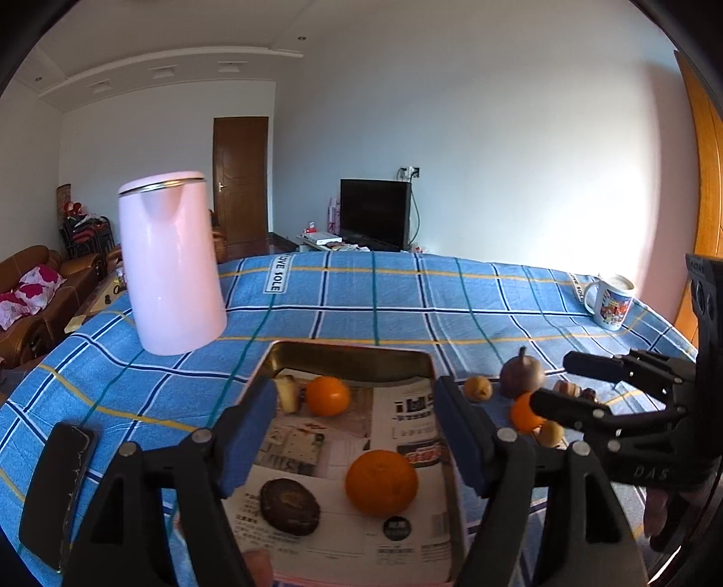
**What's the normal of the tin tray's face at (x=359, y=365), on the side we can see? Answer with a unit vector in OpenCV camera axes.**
[-0.10, 0.45, -0.89]

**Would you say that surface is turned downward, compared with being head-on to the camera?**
yes

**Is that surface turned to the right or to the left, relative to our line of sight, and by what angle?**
left by 8°

